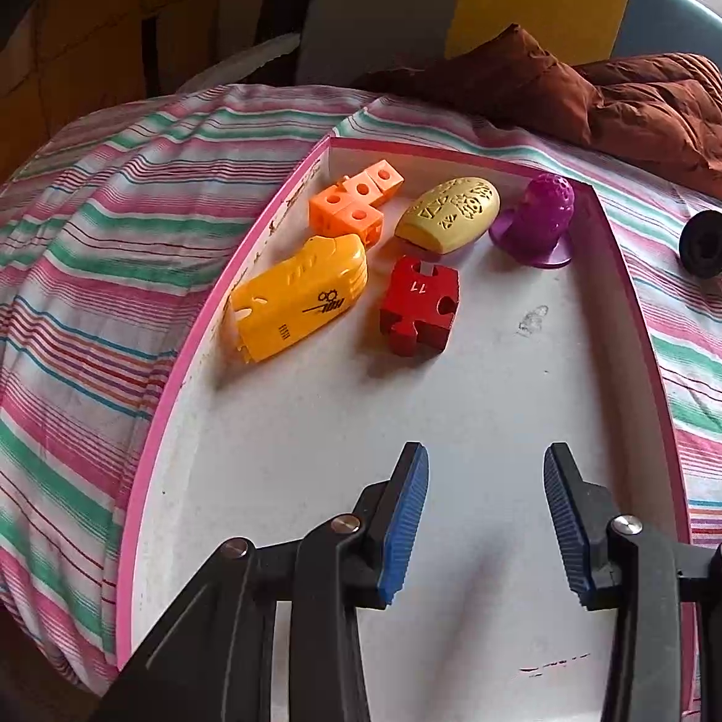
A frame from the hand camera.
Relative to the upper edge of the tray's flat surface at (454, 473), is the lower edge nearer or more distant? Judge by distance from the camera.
nearer

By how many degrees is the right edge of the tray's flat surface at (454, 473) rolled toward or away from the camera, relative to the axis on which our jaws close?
away by 12 deg

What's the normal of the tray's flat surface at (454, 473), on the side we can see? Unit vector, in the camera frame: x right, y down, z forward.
[-0.04, -0.54, -0.84]

